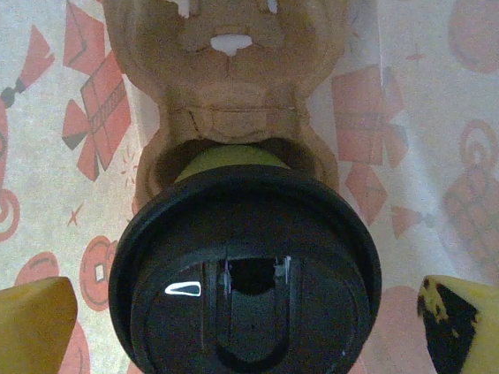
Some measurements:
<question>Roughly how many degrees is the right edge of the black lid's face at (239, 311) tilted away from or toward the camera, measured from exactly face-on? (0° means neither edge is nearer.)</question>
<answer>Away by 2°</answer>
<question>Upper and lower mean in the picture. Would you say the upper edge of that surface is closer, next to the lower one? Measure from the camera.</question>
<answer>Yes</answer>
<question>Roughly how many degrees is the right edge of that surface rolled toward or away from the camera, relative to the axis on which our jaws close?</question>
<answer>Away by 2°</answer>
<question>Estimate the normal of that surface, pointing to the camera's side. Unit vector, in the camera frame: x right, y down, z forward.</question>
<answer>[0.05, 0.43, -0.90]</answer>
